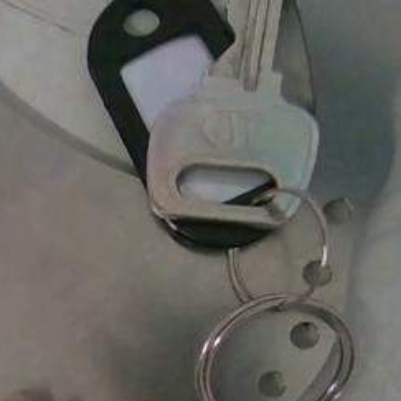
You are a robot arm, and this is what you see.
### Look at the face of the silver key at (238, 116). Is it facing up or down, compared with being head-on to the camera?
up

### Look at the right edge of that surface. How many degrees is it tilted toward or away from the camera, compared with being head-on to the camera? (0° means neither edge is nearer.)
4° away

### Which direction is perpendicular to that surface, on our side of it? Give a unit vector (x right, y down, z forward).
(0.03, -0.27, -0.96)

